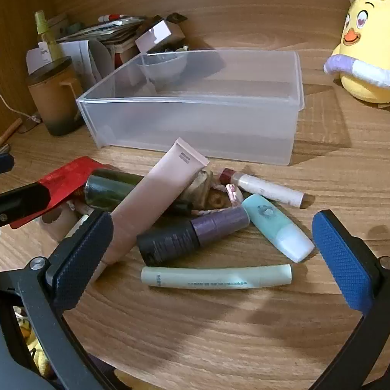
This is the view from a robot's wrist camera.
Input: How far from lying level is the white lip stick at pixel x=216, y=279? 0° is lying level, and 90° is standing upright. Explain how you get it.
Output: Ends: left x=141, y=275; right x=291, y=274
Axis, right to left (right, down, forward): [-0.98, 0.03, 0.19]
Up: [-0.17, -0.63, -0.76]
Result: 0 degrees
